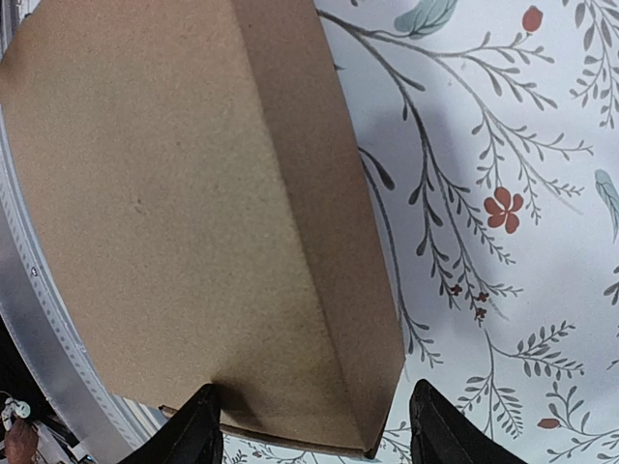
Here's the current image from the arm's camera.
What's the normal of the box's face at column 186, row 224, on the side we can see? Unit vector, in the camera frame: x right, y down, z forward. x=-0.39, y=0.30, z=-0.87
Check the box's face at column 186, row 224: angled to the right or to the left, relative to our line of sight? To the left.
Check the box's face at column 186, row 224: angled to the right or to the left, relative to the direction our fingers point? To the left.
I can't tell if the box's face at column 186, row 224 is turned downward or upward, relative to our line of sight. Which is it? Downward.
